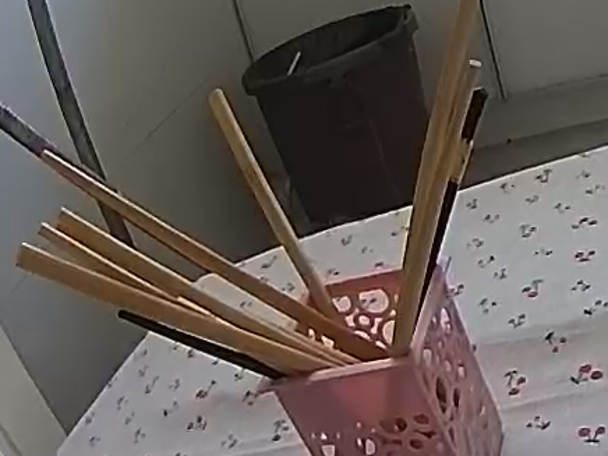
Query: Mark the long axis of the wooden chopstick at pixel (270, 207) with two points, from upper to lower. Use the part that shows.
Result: (211, 90) and (336, 322)
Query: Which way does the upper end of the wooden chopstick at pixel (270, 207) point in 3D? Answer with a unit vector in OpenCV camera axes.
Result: x=-0.51, y=-0.82, z=0.27
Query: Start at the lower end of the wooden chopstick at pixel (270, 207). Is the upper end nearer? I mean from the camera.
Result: No.
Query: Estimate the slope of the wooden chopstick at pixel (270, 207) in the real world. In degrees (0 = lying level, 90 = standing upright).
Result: 52 degrees.
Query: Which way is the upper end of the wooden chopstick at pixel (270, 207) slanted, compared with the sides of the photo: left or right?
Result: Left.
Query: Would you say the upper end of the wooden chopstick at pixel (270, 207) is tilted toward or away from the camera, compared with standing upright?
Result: Away.
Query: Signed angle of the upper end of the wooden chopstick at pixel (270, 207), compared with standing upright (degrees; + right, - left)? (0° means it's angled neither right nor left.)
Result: -7
